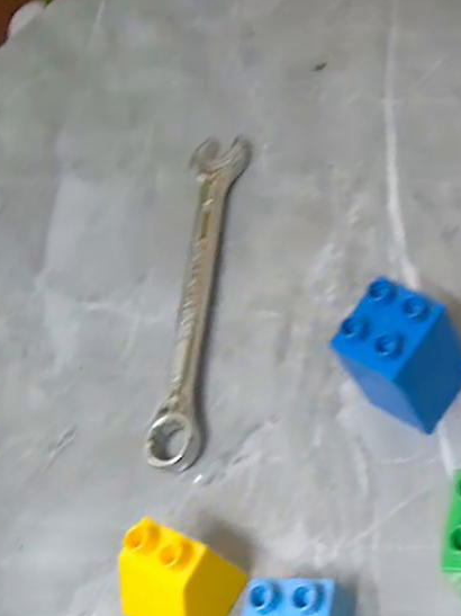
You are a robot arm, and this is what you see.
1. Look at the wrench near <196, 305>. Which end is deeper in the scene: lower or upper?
upper
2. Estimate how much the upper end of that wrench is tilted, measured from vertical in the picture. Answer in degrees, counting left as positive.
-9
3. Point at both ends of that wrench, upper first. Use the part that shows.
<224, 131> and <170, 470>
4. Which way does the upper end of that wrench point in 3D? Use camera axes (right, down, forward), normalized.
x=0.14, y=-0.77, z=0.62
